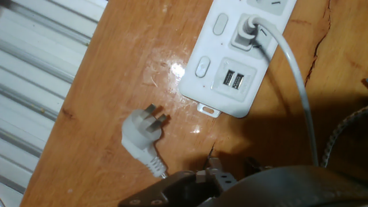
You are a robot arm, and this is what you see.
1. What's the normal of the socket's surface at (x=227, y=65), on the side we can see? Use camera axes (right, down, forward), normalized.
(-0.11, 0.01, -0.99)
